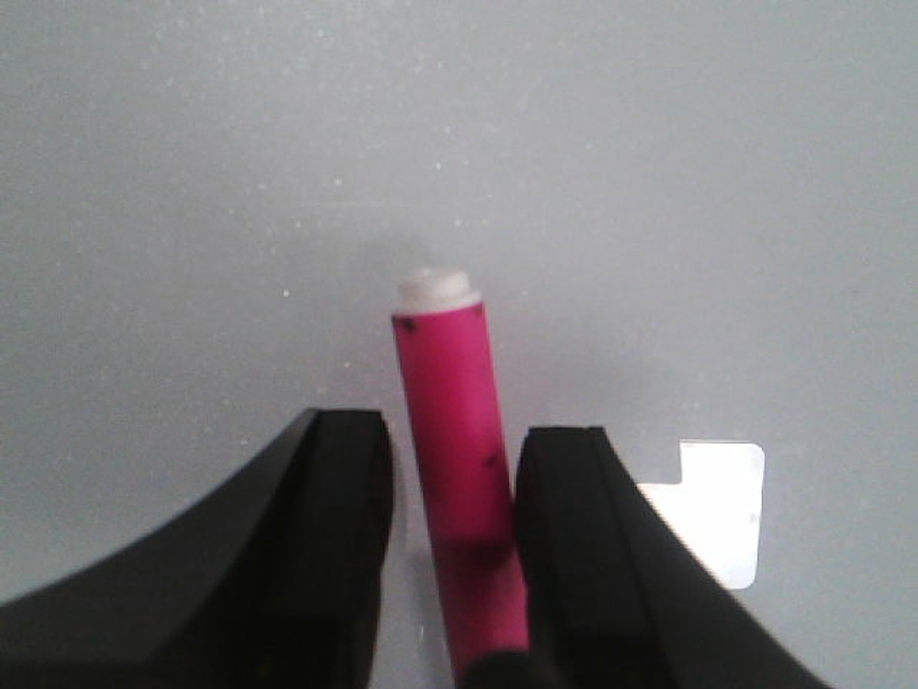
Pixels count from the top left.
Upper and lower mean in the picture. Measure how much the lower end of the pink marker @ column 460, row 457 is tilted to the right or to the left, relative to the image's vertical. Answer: 9° to the right
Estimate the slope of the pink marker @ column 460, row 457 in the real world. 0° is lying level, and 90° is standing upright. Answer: 3°
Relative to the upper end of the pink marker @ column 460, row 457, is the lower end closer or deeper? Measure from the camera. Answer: deeper
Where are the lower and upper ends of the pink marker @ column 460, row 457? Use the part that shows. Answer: column 495, row 671 and column 430, row 267
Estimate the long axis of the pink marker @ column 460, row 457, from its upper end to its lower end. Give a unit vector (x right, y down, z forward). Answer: x=0.15, y=0.97, z=0.21
